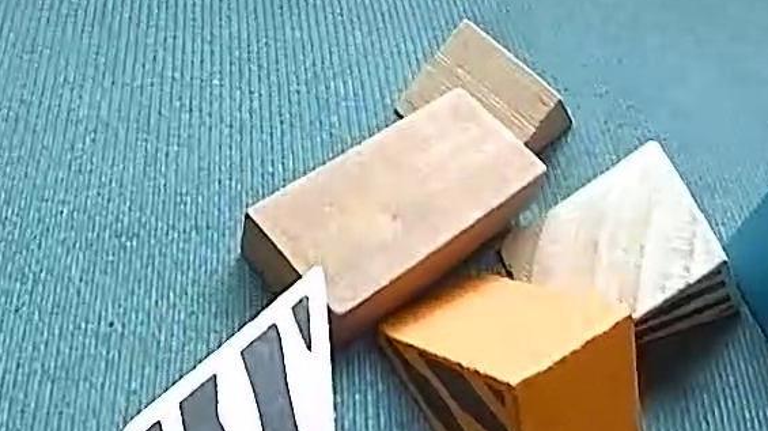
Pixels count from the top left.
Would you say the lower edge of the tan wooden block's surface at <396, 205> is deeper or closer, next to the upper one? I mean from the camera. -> closer
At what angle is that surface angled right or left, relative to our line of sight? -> 16° right
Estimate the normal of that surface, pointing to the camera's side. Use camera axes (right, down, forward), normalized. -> (0.21, -0.58, -0.79)
